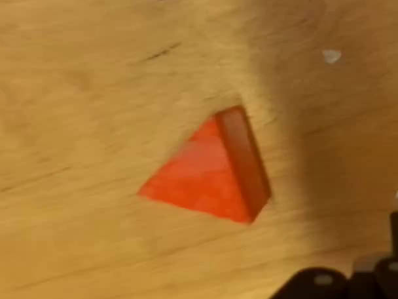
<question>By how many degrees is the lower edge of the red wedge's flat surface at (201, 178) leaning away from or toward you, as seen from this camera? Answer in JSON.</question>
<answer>{"direction": "away", "degrees": 12}</answer>
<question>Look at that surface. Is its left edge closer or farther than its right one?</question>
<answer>Farther.</answer>
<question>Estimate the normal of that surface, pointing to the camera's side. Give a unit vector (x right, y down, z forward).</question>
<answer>x=-0.34, y=0.14, z=-0.93</answer>
